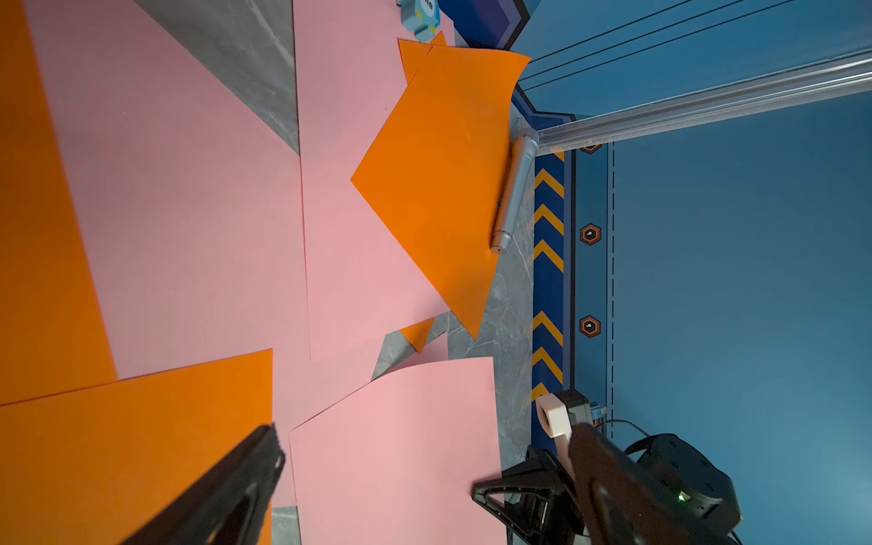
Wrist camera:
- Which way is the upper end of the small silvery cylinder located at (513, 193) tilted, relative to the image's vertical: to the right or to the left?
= right
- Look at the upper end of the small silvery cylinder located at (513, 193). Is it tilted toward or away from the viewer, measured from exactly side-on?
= away
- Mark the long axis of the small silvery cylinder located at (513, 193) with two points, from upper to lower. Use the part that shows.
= (530, 127) and (497, 253)
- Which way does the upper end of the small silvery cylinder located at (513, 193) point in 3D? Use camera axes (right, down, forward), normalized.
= [0.31, -0.89, 0.33]
